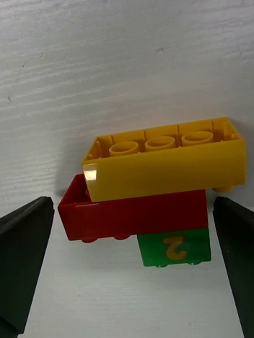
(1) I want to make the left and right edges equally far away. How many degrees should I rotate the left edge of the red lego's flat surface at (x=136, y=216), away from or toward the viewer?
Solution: Turn it toward the viewer by 6 degrees
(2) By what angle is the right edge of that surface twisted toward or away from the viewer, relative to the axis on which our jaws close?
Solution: Toward by 5 degrees
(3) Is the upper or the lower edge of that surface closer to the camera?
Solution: Upper
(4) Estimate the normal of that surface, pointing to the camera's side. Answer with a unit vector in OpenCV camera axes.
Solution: [-0.11, 0.41, -0.91]
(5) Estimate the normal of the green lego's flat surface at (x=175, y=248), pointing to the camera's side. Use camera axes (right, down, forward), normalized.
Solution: [-0.09, 0.43, -0.90]
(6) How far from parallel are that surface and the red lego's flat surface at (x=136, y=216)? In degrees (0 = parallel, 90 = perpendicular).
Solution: 2 degrees
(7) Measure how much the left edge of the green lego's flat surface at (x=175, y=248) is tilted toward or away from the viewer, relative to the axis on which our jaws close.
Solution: Away by 4 degrees
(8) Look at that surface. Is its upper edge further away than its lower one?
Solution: Nope
